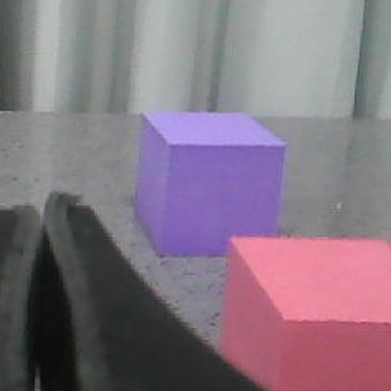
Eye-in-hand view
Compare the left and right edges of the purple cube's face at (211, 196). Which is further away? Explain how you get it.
Normal (right, down, forward): x=0.27, y=0.37, z=-0.89
Result: Right.
